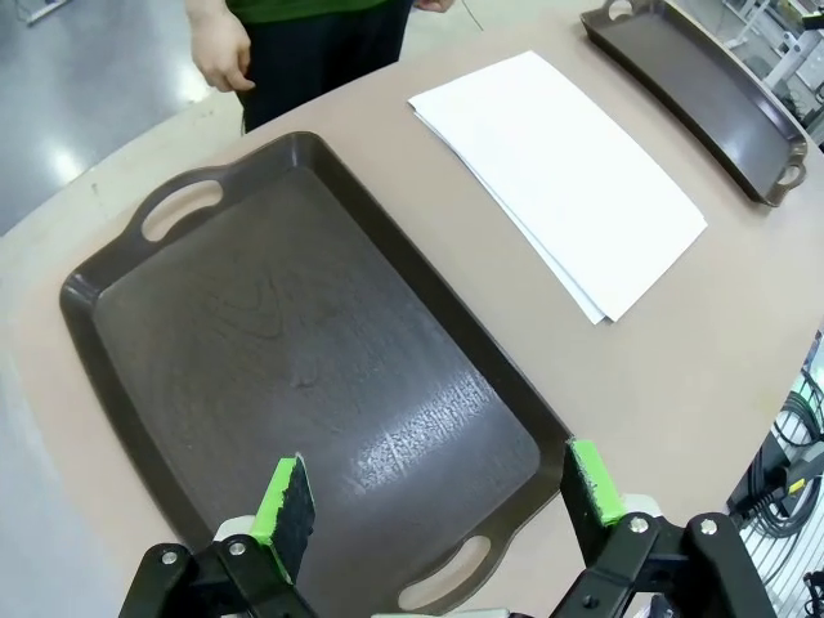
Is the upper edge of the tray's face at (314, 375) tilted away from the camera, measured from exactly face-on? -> Yes.
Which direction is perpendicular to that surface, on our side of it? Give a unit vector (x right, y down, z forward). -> (0.12, -0.33, -0.94)
